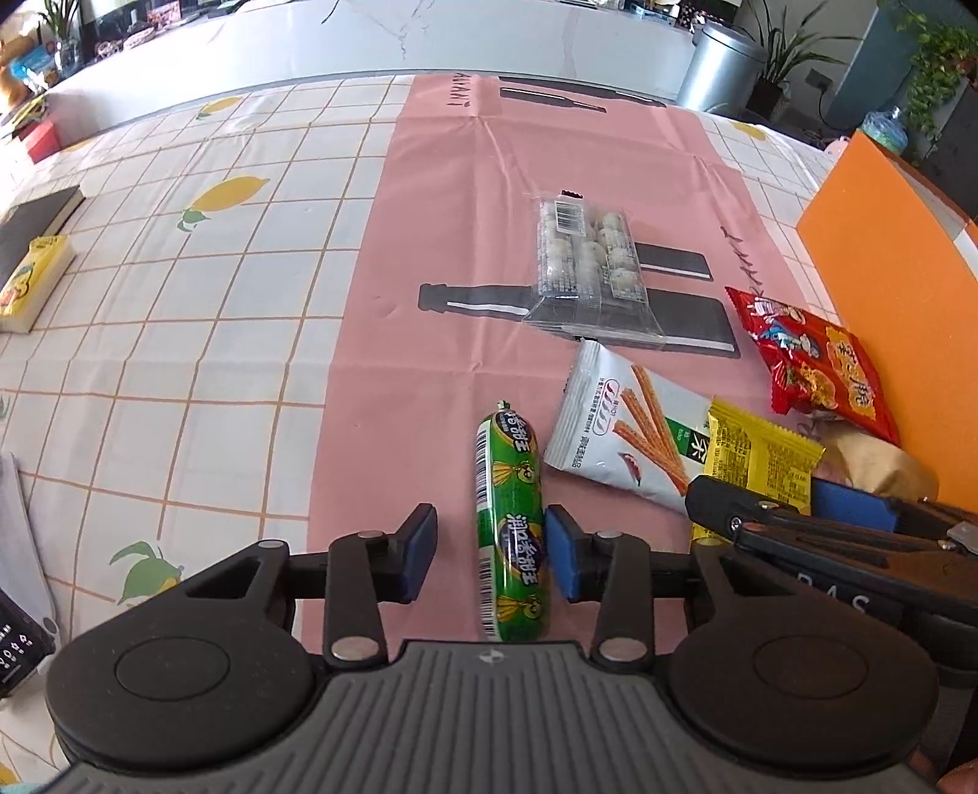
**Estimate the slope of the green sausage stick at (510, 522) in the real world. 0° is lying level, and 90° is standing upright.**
4 degrees

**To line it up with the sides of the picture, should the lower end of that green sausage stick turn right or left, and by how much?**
Turn it left by 2 degrees

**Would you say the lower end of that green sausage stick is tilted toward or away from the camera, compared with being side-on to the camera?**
Toward the camera

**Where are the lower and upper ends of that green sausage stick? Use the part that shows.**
(513, 641) and (506, 401)

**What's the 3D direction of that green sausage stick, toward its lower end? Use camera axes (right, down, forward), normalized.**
[0.01, 0.84, -0.54]

